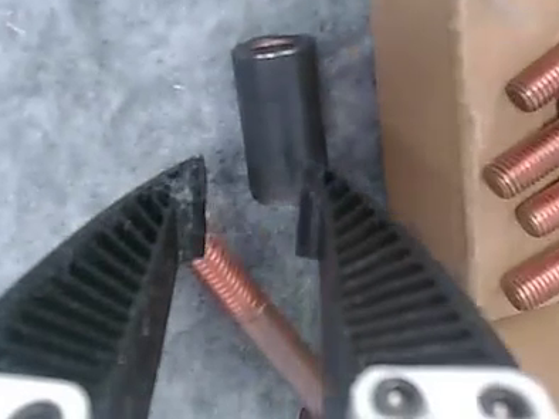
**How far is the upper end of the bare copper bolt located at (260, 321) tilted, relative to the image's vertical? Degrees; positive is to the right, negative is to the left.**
-39

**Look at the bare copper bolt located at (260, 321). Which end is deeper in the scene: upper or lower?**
lower

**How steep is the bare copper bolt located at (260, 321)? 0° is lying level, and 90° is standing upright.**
1 degree

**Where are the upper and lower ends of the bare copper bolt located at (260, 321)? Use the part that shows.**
(198, 244) and (329, 404)

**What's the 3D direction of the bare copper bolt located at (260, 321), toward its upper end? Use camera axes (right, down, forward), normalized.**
x=-0.54, y=-0.70, z=-0.46

